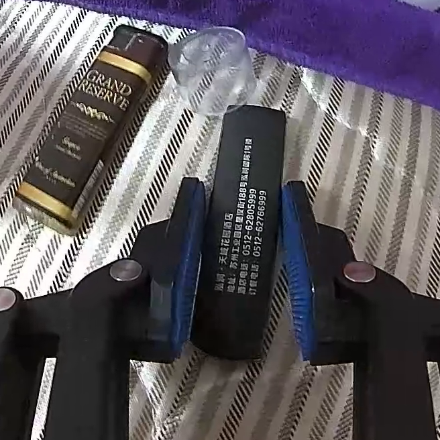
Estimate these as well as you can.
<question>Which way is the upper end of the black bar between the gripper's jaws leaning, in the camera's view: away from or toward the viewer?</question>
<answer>away</answer>
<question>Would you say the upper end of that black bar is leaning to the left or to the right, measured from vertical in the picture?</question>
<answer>right</answer>
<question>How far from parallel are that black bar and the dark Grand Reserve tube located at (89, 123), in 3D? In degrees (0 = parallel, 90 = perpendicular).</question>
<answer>13°</answer>
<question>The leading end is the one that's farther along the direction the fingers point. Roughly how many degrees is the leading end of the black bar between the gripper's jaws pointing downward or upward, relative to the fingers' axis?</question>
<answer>43° up</answer>
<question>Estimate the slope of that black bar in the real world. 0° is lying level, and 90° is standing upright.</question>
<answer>2°</answer>
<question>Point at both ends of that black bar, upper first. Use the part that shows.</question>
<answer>(259, 106) and (223, 359)</answer>
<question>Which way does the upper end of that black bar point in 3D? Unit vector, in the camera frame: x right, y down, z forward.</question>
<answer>[0.16, -0.96, 0.23]</answer>
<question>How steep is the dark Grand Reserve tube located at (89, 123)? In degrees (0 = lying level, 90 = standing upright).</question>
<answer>1°</answer>
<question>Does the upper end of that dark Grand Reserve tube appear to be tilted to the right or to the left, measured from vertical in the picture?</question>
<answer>right</answer>
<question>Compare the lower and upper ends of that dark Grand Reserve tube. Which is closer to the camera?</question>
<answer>lower</answer>
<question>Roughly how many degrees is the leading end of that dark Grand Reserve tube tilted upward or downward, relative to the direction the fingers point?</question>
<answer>41° up</answer>
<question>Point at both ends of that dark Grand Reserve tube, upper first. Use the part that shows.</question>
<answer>(148, 29) and (35, 219)</answer>
